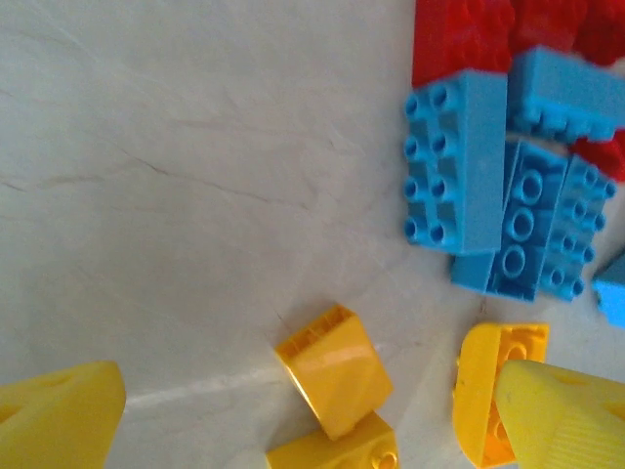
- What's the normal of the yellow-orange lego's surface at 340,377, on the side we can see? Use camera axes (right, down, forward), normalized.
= x=0.40, y=0.09, z=-0.91
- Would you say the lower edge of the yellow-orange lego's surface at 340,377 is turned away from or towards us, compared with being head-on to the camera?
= Away from us.
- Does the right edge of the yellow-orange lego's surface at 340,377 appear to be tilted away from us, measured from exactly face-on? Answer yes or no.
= Yes.
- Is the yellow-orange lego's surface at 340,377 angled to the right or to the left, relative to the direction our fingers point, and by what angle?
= To the right by 24°.
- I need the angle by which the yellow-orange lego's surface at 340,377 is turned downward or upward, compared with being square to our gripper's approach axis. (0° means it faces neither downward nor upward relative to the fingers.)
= Upward by 20°.
